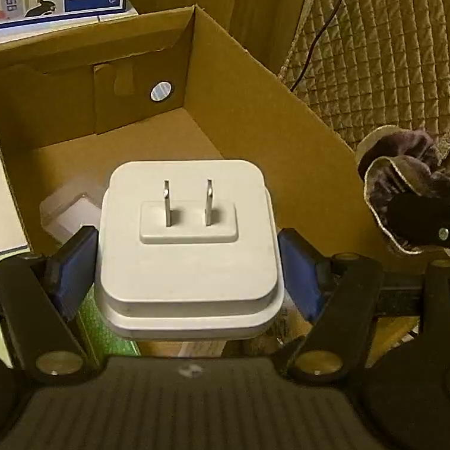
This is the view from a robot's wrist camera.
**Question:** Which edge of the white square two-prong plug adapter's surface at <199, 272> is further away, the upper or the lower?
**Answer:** The upper edge.

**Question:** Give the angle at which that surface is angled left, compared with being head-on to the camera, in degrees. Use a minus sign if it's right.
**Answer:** -2

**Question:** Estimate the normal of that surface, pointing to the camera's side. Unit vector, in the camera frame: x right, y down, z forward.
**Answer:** [0.07, -0.61, -0.79]

